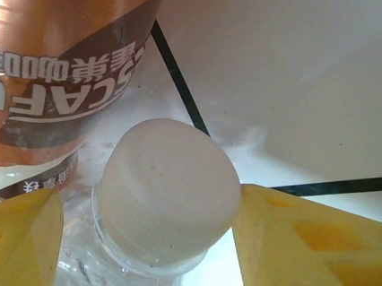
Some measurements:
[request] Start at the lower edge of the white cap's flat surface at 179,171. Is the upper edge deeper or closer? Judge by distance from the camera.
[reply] Deeper.
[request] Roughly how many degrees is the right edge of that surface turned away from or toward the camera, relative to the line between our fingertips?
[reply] 11° away.
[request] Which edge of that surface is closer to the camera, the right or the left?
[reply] Left.
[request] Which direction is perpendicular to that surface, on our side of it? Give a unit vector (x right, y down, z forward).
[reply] [0.29, -0.49, -0.82]
